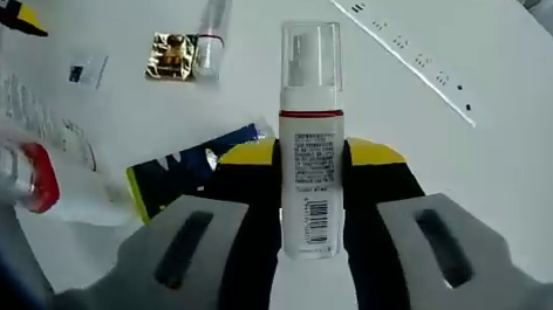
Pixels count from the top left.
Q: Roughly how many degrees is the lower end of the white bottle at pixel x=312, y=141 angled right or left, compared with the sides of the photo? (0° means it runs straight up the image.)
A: right by 1 deg
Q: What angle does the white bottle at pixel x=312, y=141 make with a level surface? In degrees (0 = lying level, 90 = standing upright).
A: 29 deg
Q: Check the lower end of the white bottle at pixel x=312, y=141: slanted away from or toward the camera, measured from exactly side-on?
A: away
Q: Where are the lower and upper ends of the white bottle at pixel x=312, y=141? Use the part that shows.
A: x=314, y=257 and x=310, y=22
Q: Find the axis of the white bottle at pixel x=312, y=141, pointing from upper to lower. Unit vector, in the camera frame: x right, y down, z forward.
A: [0.02, 0.96, 0.29]
